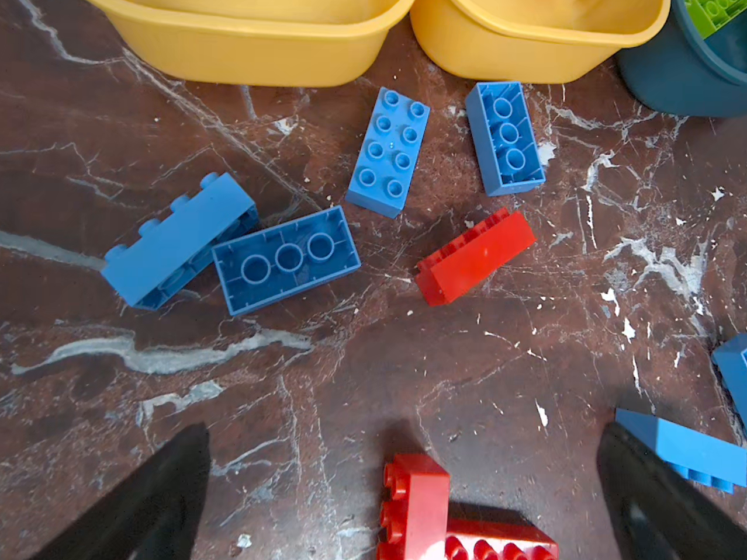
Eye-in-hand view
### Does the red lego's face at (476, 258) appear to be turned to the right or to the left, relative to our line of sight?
Right.

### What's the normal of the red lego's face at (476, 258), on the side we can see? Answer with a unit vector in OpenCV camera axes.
(0.18, -0.13, -0.98)

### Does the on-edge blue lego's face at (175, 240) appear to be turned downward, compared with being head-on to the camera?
No.

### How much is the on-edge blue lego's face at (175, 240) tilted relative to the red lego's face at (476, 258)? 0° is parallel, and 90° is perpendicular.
1°.

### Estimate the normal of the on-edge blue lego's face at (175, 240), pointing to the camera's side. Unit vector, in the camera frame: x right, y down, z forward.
(0.19, -0.12, -0.97)

